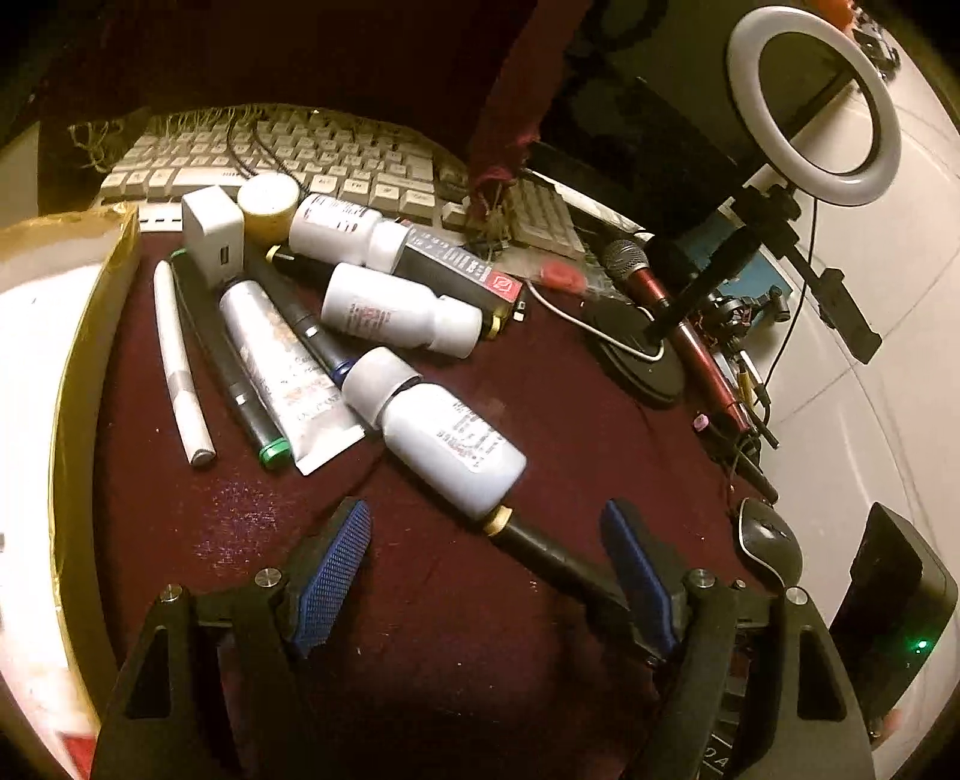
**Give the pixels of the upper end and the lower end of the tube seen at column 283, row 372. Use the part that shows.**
column 233, row 285 and column 340, row 455

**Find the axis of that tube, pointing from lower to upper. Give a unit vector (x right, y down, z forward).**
(-0.61, -0.79, 0.00)

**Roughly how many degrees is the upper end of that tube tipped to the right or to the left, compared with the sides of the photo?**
left by 32 degrees

